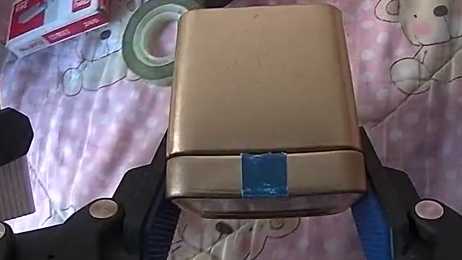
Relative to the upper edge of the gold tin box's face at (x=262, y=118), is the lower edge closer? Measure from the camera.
Yes.
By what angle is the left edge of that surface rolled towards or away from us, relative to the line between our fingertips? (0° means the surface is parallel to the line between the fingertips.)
Away by 6°.
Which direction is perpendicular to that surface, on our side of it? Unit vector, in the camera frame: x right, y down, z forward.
[-0.17, -0.29, -0.94]
